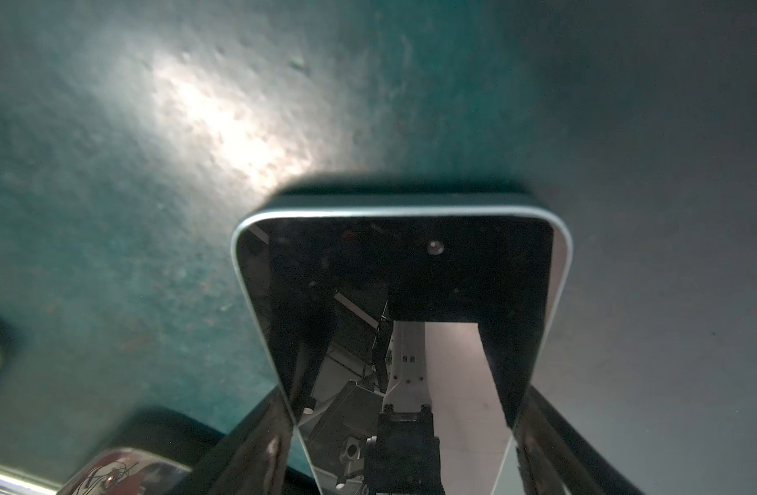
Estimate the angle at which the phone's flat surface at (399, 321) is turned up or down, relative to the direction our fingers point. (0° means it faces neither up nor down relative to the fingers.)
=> 1° down
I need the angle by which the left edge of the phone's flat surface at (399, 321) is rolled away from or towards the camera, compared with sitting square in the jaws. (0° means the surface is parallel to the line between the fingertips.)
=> 2° away from the camera
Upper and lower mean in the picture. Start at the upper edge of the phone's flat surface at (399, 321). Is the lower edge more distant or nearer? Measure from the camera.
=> more distant
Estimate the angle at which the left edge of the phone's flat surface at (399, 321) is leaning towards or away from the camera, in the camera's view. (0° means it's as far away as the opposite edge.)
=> 2° away from the camera
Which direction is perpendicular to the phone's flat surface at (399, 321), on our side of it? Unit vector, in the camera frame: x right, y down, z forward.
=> x=-0.09, y=0.49, z=-0.87
